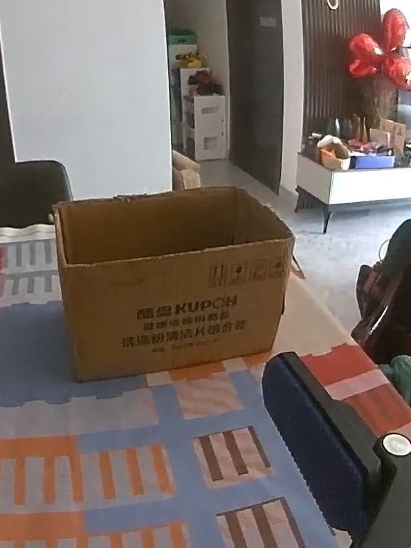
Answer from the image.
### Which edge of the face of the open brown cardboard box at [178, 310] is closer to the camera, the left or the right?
the left edge

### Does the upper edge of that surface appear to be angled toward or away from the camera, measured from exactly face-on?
toward the camera

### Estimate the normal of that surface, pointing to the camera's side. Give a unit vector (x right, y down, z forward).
[0.31, 0.54, -0.78]

